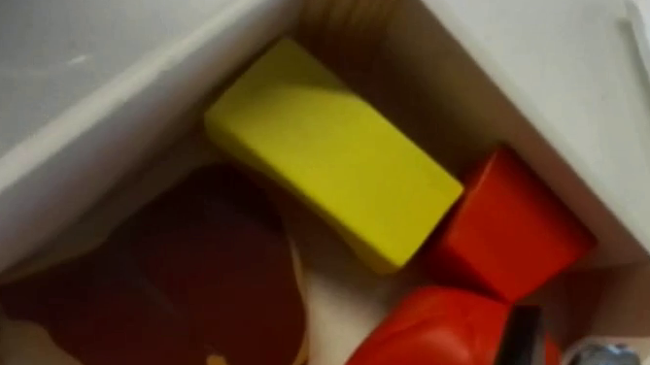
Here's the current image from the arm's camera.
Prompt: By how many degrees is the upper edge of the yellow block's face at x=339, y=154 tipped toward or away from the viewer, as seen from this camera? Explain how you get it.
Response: Normal (right, down, forward): x=0.09, y=-0.16, z=-0.98
Result: 12 degrees away

